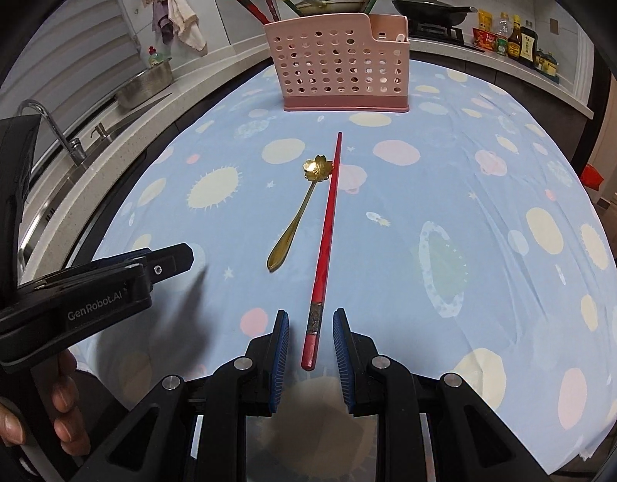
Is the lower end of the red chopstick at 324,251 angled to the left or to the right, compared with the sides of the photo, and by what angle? 8° to the left.
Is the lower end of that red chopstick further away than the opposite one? No.
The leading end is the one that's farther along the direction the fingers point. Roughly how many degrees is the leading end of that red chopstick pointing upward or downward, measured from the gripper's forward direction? 44° upward.
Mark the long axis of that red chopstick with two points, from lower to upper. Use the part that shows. 306,370 and 340,132
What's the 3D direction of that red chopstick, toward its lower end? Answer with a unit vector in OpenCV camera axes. [-0.15, 0.81, -0.57]
